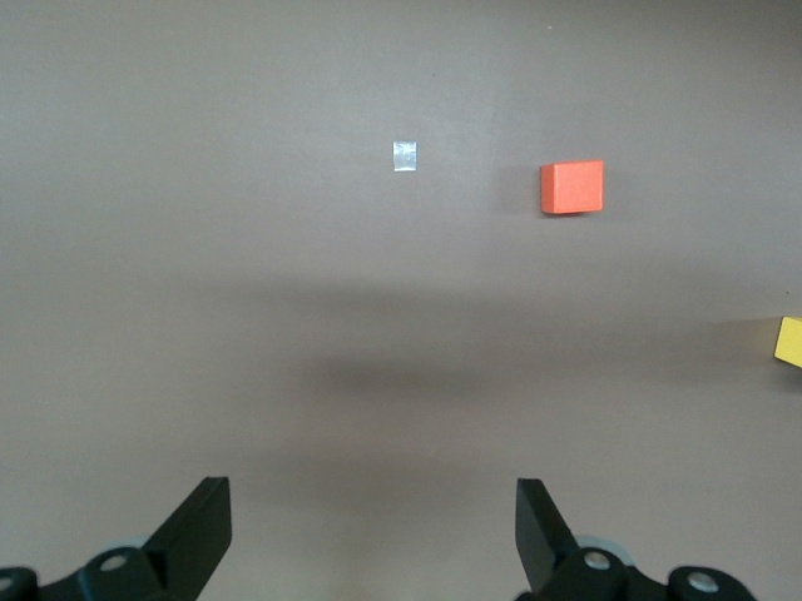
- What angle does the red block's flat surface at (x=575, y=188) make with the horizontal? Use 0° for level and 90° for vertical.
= 2 degrees.
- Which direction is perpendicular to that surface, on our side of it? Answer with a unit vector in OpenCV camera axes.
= [0.02, 0.18, -0.98]
